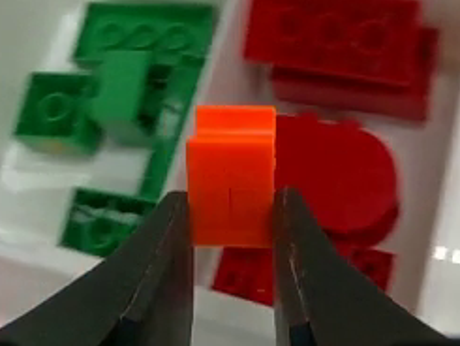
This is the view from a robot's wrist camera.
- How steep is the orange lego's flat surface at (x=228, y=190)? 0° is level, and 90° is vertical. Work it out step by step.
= Normal (right, down, forward): x=0.11, y=0.38, z=-0.92
Up: x=-0.24, y=-0.32, z=-0.91
Result: 46 deg.
